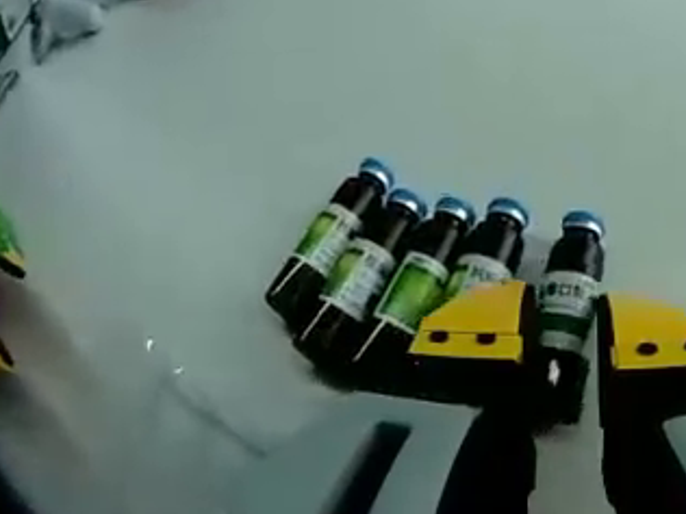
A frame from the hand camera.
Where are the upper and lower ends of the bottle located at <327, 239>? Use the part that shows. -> <382, 162> and <277, 316>
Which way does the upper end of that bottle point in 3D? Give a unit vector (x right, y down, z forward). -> (0.53, -0.78, 0.32)
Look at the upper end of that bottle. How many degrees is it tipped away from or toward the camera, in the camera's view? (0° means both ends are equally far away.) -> 20° away
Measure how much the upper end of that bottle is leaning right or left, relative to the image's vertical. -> 34° right
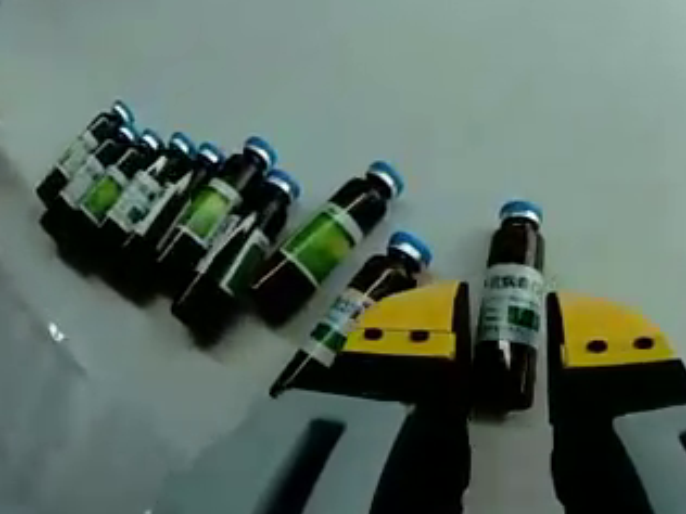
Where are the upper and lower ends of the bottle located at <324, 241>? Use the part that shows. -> <394, 170> and <257, 312>
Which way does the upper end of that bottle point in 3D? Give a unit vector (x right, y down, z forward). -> (0.66, -0.71, 0.24)
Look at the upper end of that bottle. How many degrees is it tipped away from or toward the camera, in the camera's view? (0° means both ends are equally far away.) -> 14° away
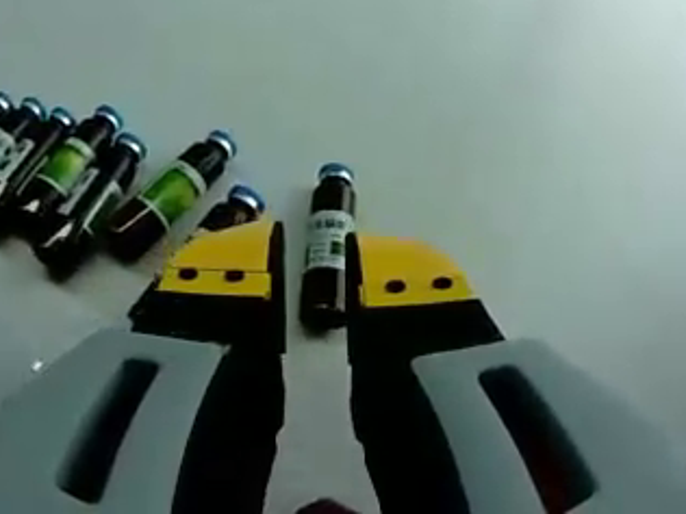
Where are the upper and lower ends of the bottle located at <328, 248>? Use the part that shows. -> <337, 163> and <319, 331>
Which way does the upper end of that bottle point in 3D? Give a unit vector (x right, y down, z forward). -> (0.07, -0.89, 0.45)
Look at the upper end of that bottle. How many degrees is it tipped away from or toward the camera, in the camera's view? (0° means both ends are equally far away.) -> 29° away
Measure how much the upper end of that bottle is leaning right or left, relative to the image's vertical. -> 6° right
